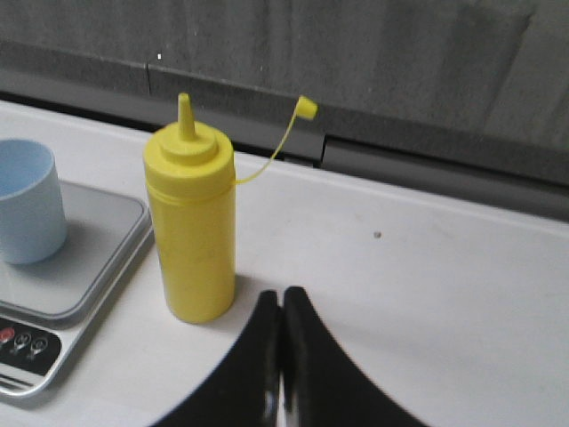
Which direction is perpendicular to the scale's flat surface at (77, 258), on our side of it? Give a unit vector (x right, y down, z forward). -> [0.06, -0.70, -0.71]
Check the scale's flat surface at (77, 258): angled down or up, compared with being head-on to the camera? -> Up
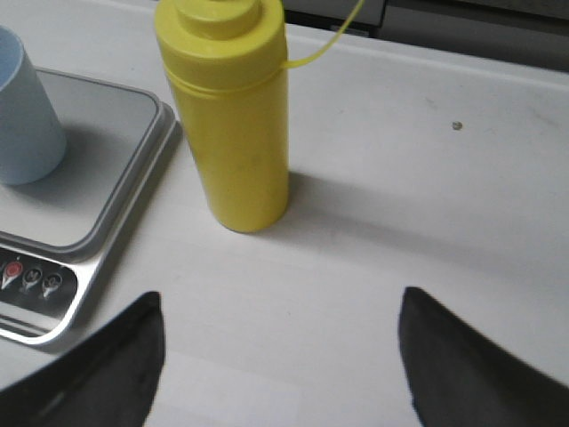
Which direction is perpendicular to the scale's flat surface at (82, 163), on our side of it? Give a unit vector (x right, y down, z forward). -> [-0.03, -0.46, -0.89]
